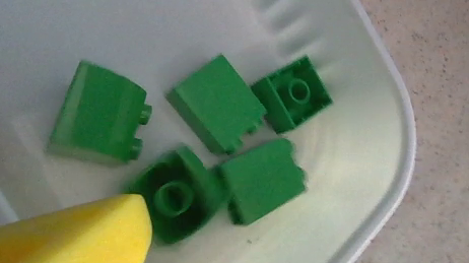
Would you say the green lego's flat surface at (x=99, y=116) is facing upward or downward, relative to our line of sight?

upward

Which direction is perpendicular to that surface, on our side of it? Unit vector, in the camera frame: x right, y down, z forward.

(0.40, -0.18, -0.90)

